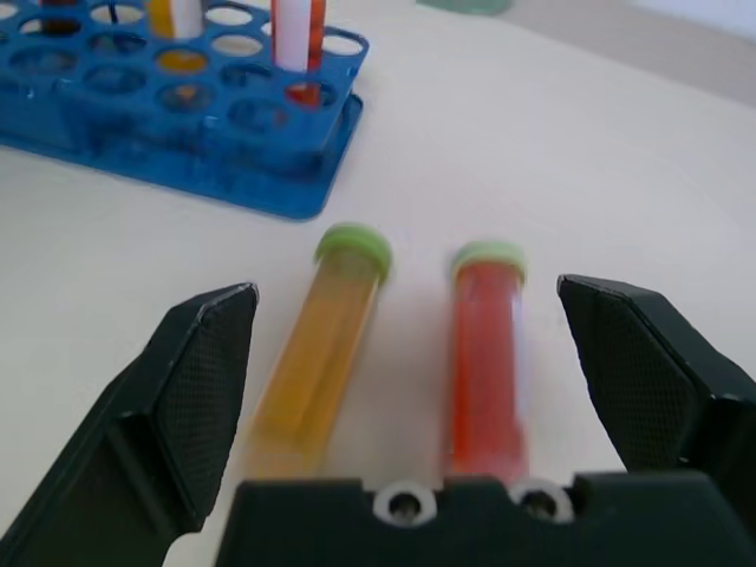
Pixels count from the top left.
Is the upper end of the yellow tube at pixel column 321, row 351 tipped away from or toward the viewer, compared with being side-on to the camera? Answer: Away
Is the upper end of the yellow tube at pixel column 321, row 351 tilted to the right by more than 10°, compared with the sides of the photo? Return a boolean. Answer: True
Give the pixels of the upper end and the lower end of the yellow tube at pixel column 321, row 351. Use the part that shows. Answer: column 366, row 228 and column 272, row 485
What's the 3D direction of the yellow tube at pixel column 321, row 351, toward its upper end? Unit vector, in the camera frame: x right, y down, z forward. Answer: (0.24, -0.77, 0.60)
